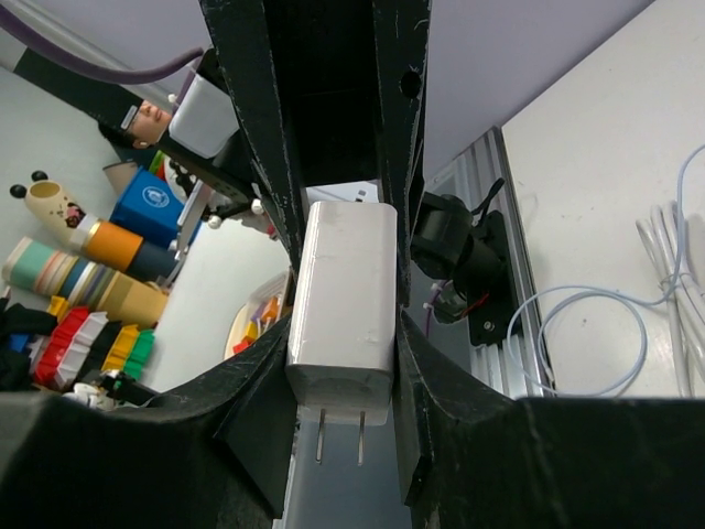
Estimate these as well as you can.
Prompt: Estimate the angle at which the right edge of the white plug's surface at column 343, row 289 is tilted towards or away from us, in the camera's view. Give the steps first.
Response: Normal (right, down, forward): [-0.04, -0.56, -0.83]
Result: 4 degrees towards us.

